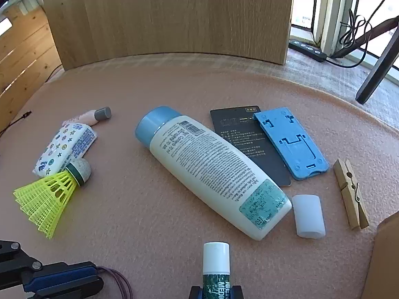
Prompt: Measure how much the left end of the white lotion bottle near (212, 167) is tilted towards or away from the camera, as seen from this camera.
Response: Away from the camera by 30°

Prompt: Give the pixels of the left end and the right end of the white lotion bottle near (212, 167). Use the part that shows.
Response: (145, 114) and (275, 225)

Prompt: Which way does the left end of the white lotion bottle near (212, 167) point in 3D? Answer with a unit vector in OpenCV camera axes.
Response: [-0.66, -0.55, 0.51]

